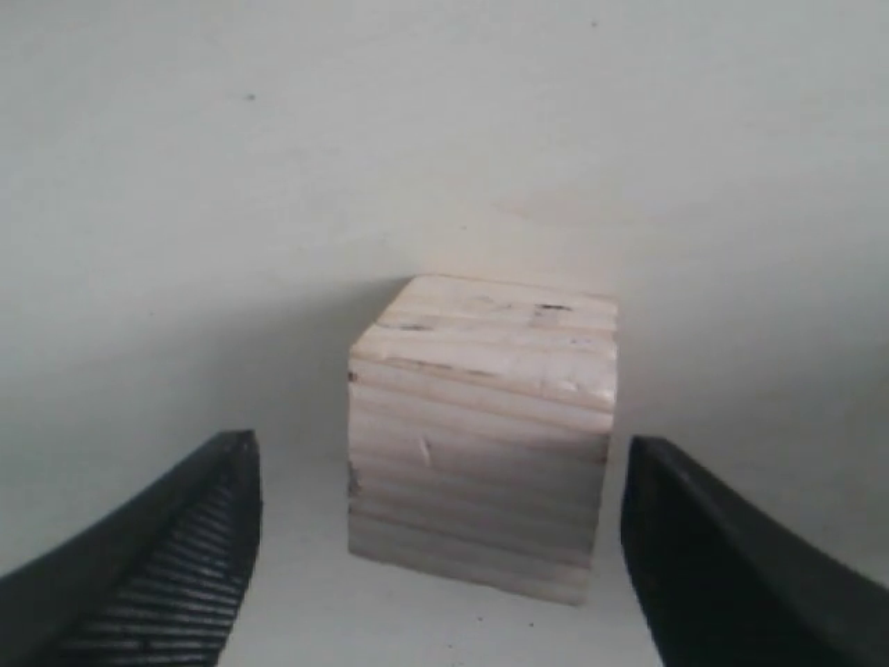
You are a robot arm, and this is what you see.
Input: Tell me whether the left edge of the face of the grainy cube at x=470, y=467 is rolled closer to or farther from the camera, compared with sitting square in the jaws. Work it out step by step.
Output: Normal (right, down, forward): x=-0.23, y=0.36, z=-0.91
Line between the fingertips: x=1.00, y=0.00, z=0.00
Result: Farther from the camera.
